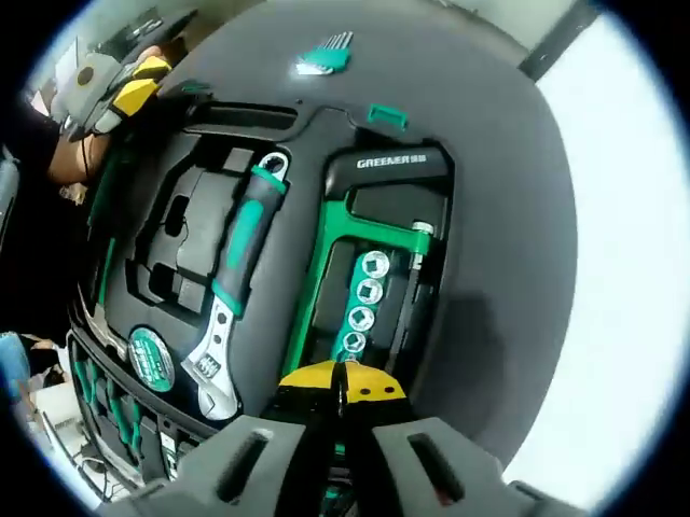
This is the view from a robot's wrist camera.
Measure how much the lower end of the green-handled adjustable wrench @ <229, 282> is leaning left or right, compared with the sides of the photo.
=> left by 16 degrees
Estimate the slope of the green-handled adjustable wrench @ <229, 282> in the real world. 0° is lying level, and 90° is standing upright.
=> 1 degree
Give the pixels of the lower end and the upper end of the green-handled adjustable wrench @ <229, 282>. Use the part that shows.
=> <205, 418> and <280, 152>
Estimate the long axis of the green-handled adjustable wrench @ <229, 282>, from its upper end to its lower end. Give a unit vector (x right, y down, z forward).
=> [-0.30, 0.95, -0.12]
